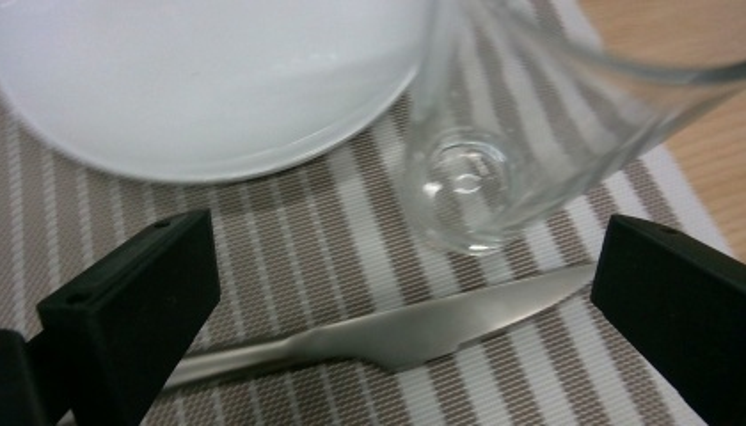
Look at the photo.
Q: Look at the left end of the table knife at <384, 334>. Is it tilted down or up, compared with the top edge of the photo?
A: down
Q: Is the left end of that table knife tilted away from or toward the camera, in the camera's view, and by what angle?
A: toward by 6°
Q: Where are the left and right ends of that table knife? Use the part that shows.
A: <160, 381> and <601, 286>
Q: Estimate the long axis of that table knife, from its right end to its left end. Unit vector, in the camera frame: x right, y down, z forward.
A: (-0.98, 0.18, -0.11)
